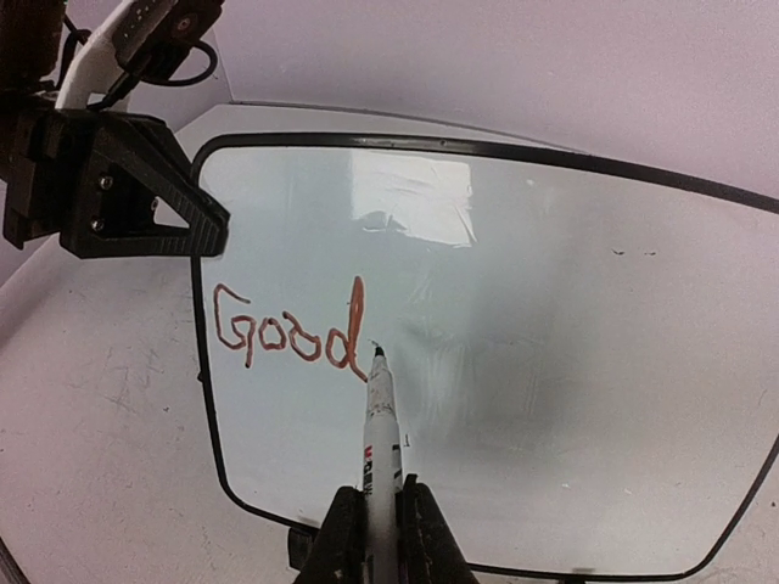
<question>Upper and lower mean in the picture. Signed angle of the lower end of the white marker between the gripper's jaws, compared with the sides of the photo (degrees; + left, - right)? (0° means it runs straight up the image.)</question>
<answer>0</answer>
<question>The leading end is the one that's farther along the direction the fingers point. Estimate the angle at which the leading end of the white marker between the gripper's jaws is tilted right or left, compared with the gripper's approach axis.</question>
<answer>0°</answer>
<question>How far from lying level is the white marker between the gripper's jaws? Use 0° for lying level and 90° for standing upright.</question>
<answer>25°</answer>
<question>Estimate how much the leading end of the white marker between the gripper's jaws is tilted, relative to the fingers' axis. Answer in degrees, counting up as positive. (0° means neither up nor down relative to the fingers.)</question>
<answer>-4</answer>
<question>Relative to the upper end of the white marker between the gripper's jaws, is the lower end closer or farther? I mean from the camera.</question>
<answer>closer</answer>
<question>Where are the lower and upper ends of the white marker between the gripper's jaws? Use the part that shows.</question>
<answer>(382, 583) and (381, 346)</answer>
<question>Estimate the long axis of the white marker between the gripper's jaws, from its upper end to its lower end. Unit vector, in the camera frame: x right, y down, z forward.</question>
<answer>(0.02, 0.38, -0.92)</answer>
